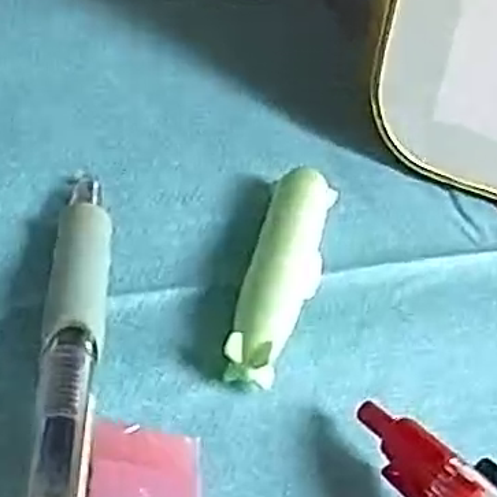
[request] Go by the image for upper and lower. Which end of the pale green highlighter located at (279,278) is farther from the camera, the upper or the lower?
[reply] the upper end
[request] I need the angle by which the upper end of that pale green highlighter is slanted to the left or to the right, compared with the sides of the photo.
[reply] to the right by 18°
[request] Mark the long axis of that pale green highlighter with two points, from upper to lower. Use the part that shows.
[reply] (312,169) and (243,386)
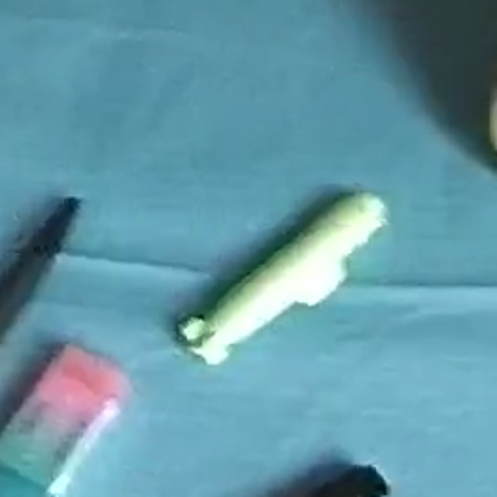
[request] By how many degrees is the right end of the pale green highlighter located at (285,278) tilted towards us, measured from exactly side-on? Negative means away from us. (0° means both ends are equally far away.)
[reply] -15
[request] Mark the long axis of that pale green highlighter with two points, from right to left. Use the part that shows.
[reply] (380,198) and (188,355)
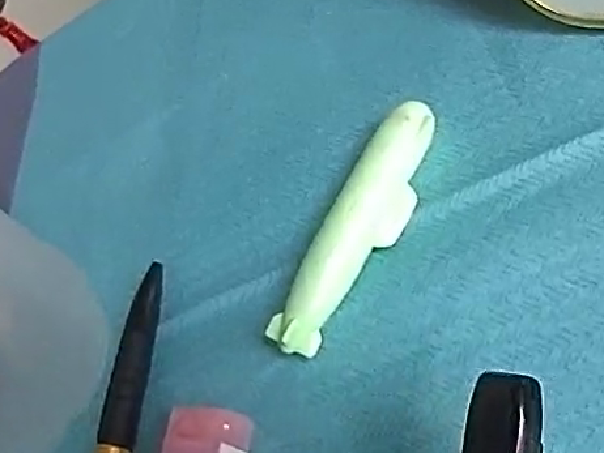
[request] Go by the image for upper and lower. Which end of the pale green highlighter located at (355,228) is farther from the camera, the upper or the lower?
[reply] the upper end
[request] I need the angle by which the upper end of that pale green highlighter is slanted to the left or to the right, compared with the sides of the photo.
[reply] to the right by 30°
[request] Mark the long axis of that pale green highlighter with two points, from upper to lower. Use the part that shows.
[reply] (428,106) and (285,352)
